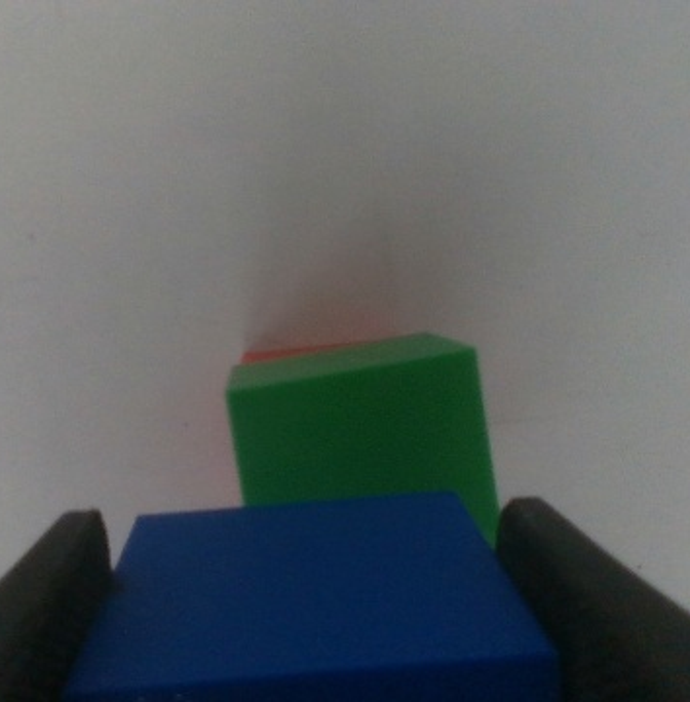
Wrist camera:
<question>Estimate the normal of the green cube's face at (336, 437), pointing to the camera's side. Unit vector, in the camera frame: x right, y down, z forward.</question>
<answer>x=0.15, y=0.08, z=-0.98</answer>
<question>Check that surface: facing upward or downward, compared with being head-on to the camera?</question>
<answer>Downward.</answer>
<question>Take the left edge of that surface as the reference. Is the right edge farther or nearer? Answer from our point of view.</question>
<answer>Farther.</answer>
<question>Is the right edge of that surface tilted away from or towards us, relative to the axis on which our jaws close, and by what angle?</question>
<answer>5 degrees away from us.</answer>
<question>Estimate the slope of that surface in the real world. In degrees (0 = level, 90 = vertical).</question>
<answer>1 degree.</answer>
